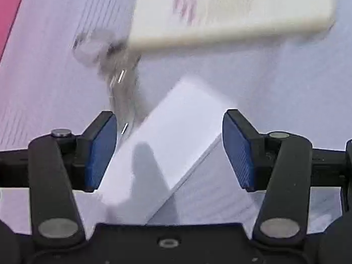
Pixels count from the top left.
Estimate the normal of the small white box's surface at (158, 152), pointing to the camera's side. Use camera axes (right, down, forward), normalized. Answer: (-0.33, -0.31, -0.89)
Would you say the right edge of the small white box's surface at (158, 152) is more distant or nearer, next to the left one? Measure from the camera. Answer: Nearer
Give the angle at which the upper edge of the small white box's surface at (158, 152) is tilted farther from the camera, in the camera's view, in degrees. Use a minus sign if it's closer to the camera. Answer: 17
